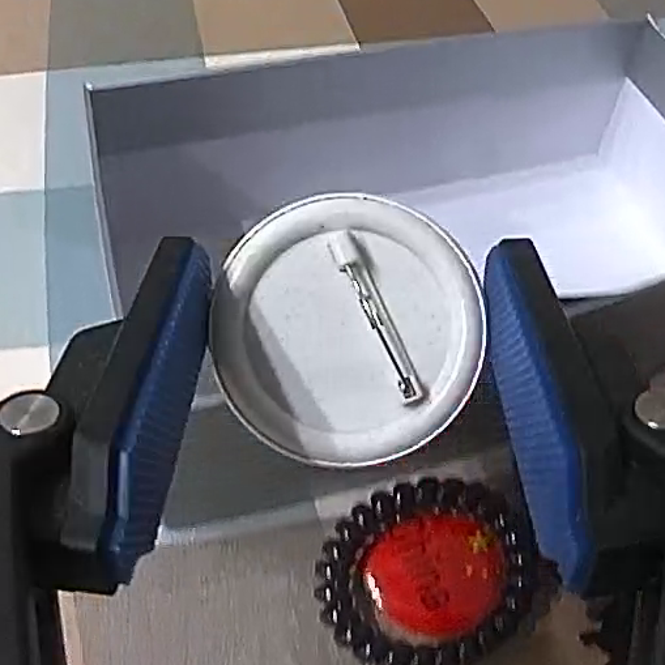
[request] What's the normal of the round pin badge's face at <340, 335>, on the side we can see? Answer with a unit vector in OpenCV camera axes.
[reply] x=0.03, y=-0.09, z=-1.00
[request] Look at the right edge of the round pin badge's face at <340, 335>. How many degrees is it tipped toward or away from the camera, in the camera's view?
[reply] away by 3°
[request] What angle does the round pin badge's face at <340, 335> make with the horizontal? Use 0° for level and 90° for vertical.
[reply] 28°
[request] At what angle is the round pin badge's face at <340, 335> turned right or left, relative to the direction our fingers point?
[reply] right by 3°
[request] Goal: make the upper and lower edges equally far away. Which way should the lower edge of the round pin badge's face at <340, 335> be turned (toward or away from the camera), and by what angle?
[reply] turn it away from the camera by 5°
